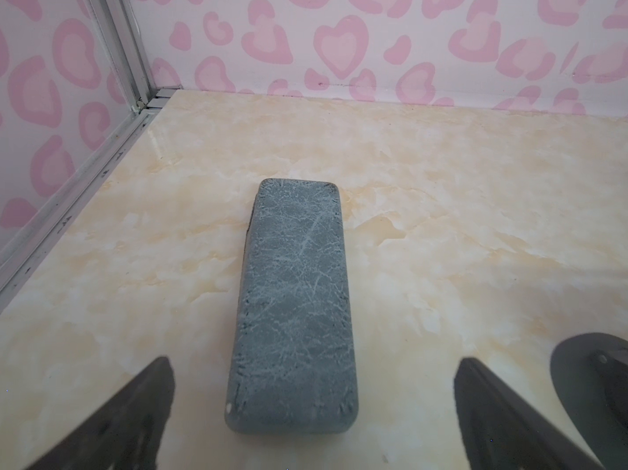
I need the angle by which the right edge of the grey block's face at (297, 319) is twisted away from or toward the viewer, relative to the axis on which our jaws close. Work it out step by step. Normal (right, down, forward): [0.13, -0.61, -0.78]
Line between the fingertips: [1.00, 0.00, 0.01]
Result: away by 7°
